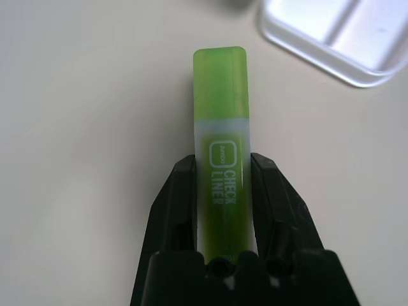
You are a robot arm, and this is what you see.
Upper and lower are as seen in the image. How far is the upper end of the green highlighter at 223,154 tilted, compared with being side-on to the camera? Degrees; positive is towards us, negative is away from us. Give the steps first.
Ends: upper 221,47; lower 224,262
Axis, lower to upper (right, down, forward): [-0.01, -0.99, 0.11]
Result: -7
